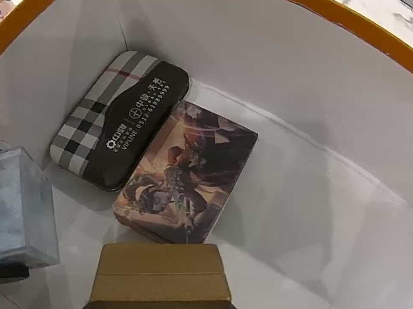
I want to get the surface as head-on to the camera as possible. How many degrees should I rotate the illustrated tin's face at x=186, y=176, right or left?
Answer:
0°
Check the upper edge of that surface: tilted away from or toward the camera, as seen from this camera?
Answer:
Away
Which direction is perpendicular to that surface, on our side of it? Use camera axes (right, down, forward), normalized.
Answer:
(0.06, -0.43, -0.90)
